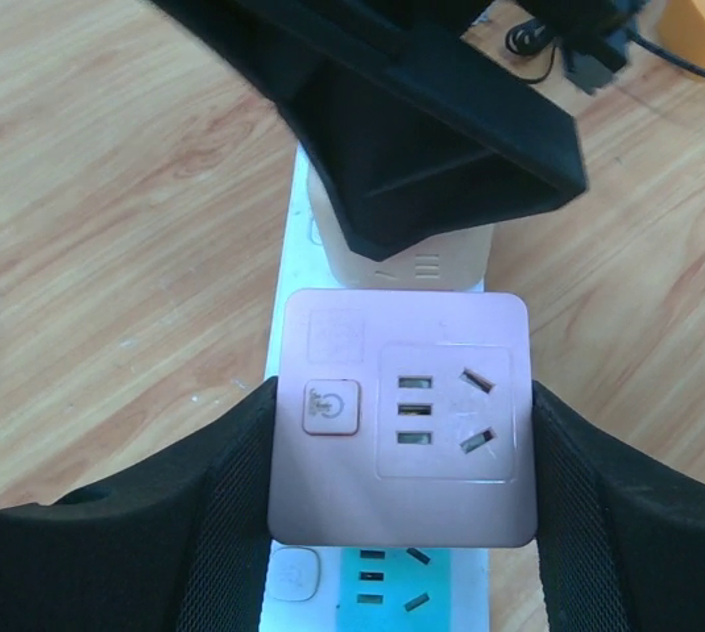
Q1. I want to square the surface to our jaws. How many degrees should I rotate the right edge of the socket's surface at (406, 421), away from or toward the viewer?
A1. Turn it toward the viewer by 2°

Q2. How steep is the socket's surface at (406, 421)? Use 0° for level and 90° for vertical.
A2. 7°

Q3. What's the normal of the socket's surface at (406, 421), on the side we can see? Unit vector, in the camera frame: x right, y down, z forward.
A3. [-0.07, -0.30, -0.95]

